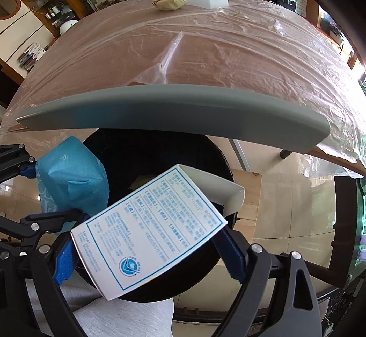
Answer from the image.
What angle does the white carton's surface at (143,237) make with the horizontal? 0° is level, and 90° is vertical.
18 degrees
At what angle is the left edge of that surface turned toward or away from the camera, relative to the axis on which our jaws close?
5 degrees away from the camera
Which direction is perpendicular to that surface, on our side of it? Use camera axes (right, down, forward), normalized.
x=0.09, y=-0.52, z=-0.85
